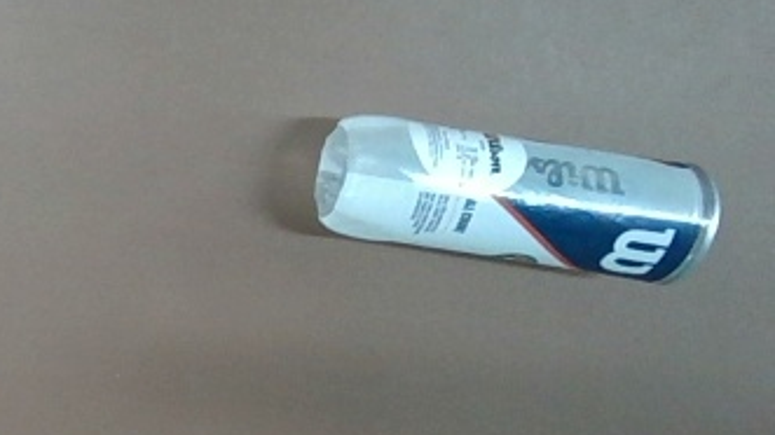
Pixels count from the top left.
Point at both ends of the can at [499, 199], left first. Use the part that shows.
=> [318, 169] and [714, 234]
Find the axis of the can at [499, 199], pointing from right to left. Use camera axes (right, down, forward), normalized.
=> (-0.93, -0.17, -0.34)
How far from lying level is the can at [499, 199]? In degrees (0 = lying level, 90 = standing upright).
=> 1 deg
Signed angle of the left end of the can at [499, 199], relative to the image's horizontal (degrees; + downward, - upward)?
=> -9
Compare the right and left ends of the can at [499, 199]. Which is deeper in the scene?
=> right
